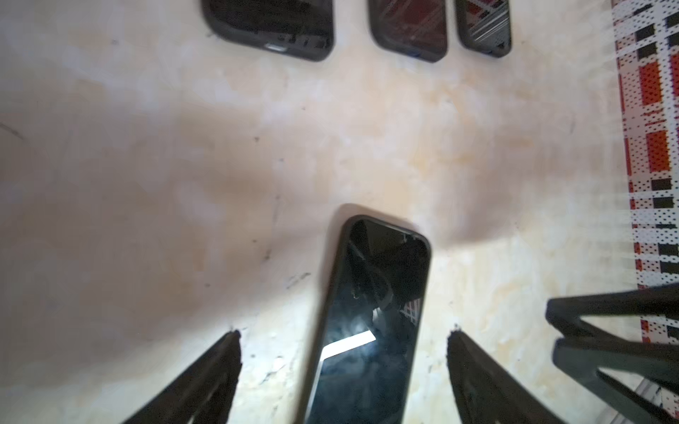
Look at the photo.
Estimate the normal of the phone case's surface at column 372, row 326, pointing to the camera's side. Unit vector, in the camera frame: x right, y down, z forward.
(0.42, -0.02, -0.91)
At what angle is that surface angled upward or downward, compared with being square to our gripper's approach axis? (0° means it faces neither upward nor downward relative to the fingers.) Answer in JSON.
{"direction": "up", "degrees": 28}
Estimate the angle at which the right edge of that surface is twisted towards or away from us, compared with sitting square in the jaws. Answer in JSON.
{"direction": "away", "degrees": 25}
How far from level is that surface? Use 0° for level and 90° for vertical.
2 deg
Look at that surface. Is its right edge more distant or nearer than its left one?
More distant
